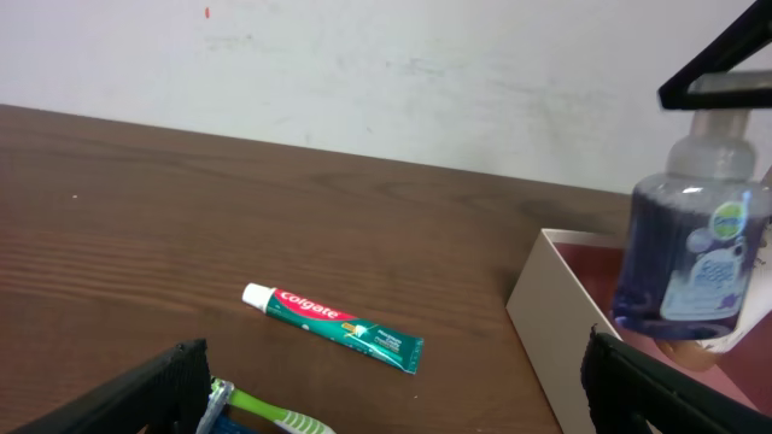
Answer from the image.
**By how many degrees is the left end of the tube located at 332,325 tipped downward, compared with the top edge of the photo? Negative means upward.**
-21

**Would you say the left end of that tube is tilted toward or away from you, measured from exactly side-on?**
Away

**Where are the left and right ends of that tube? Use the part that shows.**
244,291 and 420,357

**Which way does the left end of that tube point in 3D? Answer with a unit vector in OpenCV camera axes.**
x=-0.94, y=-0.32, z=0.11

